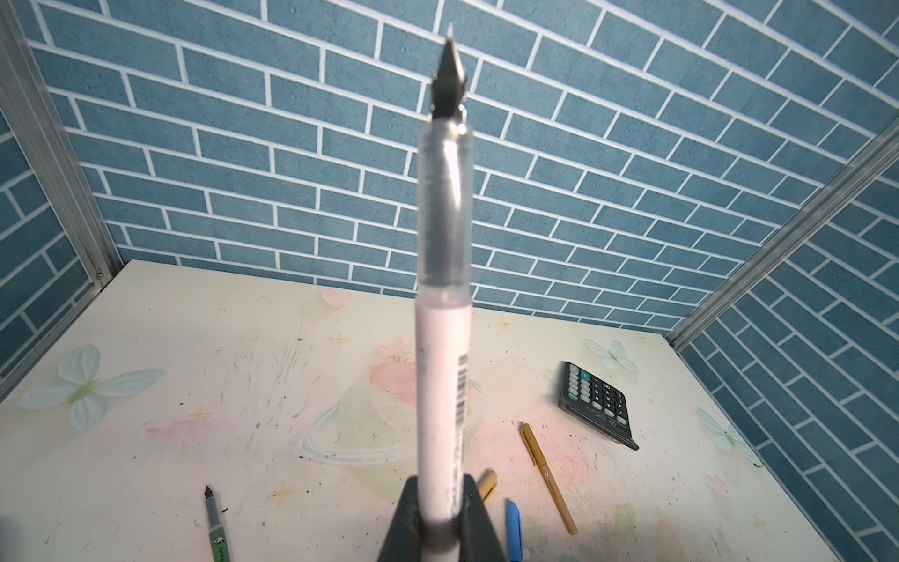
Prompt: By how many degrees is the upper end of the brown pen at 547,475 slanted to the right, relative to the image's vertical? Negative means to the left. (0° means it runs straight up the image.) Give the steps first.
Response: Ends: upper 522,424; lower 575,534
Result: -25

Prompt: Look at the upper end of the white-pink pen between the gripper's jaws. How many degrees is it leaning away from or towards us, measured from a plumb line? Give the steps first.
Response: Ends: upper 447,26; lower 435,561
Axis, lower to upper (right, down, forward): (0.03, -0.98, -0.20)
Up: (0.30, -0.76, -0.57)
Result: Away by 22°

